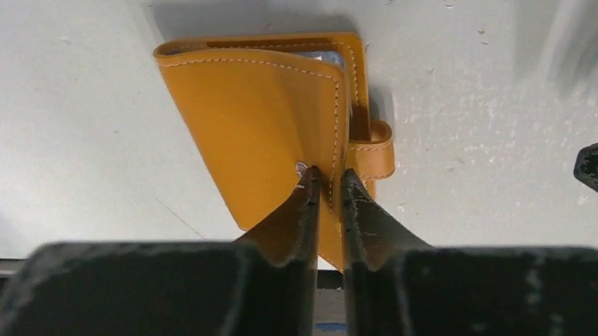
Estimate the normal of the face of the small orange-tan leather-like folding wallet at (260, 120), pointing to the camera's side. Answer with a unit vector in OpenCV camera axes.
[-0.32, 0.65, -0.69]
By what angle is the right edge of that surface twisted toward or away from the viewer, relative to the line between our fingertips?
15 degrees toward.
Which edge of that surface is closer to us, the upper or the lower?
Upper.
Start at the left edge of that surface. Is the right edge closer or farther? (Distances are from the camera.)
Closer.
